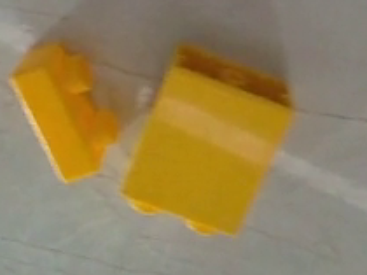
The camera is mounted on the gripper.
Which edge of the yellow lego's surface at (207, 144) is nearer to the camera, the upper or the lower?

upper

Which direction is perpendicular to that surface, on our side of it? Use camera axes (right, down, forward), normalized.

(-0.04, 0.50, -0.87)

